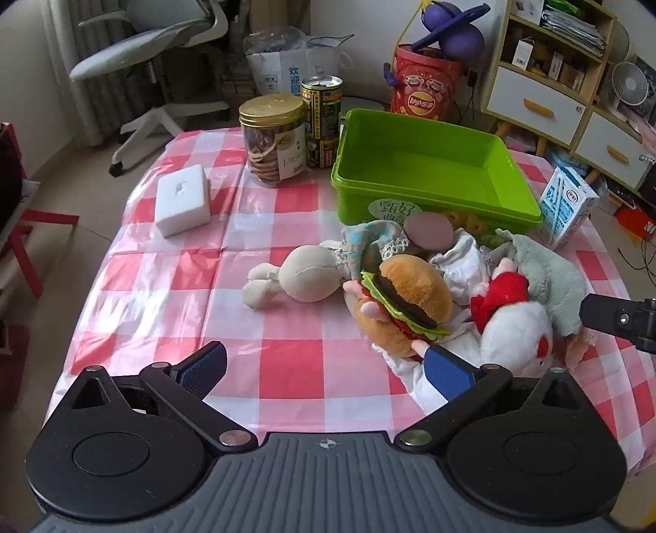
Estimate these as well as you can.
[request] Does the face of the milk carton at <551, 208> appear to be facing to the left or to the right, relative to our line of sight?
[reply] To the left.
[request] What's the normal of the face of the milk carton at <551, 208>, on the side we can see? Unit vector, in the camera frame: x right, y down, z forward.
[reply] (-0.96, 0.18, -0.20)
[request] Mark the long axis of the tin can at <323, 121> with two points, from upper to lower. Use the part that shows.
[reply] <323, 75> and <322, 168>
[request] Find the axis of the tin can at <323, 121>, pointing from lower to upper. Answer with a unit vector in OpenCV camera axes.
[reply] (0.02, -0.64, -0.77)
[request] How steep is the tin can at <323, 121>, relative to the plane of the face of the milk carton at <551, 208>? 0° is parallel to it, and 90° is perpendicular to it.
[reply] 1°.
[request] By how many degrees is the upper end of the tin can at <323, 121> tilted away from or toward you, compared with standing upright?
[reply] Away from me by 2°.
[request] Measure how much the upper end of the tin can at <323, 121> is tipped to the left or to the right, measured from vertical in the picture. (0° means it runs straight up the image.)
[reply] To the right by 1°.
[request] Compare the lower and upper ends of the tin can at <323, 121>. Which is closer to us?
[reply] The upper end.
